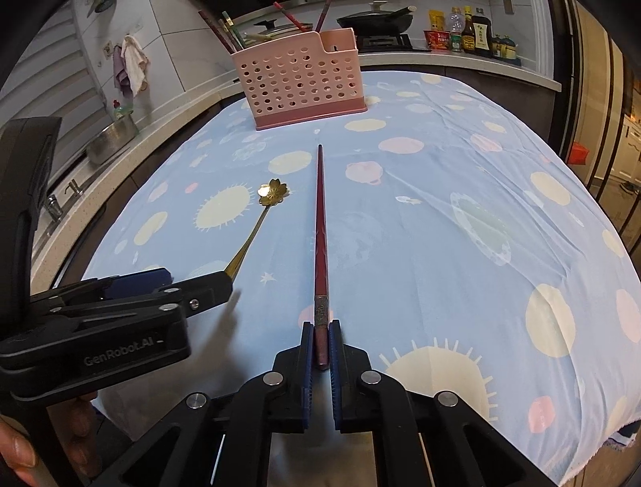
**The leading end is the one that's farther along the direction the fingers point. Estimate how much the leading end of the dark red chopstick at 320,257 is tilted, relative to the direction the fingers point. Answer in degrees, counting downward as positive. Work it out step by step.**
Ends: upper 320,145; lower 321,370
Axis, lower to upper (right, down, forward): (0.00, -0.72, 0.70)
Fingers: (0.01, -0.16, 0.99)
Result: -37

